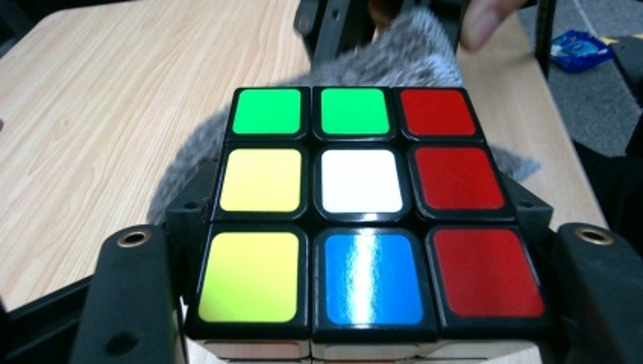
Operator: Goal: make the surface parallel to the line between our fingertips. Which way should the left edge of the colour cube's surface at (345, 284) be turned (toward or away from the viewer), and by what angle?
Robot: turn it 1 degree toward the viewer
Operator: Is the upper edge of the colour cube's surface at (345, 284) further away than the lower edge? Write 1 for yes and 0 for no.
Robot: 1
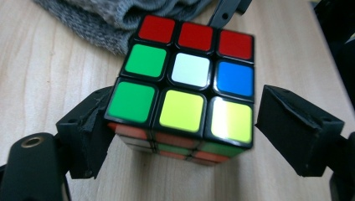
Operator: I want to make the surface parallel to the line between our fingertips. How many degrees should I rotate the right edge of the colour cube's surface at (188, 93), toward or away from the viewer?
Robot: turn it 3 degrees toward the viewer
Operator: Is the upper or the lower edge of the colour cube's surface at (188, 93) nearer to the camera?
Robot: lower
